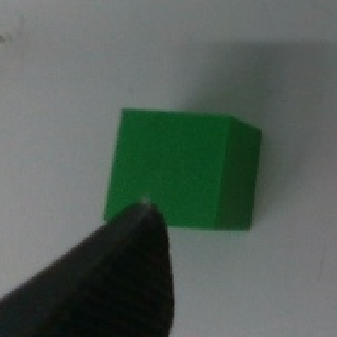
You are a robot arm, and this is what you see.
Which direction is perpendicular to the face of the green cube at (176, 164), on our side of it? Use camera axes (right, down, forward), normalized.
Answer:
[-0.36, -0.13, -0.92]
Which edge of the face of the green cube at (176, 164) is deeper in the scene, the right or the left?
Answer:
The left edge
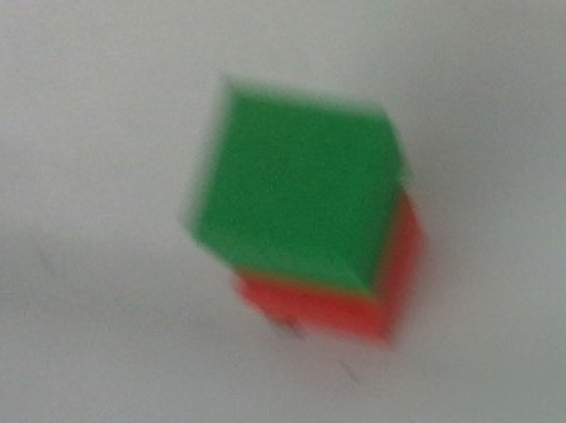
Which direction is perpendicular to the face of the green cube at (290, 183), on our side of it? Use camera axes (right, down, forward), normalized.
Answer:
[-0.18, -0.38, -0.91]
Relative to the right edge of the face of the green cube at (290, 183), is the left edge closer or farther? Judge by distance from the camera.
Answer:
Farther
